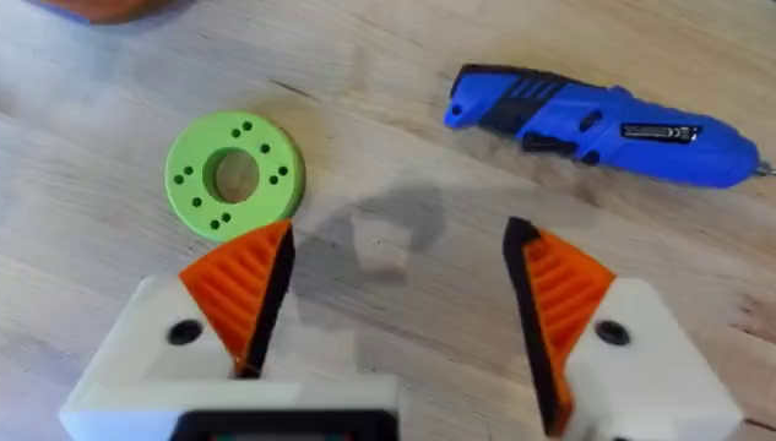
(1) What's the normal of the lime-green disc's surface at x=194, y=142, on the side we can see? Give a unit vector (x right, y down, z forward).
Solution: [0.01, 0.00, -1.00]
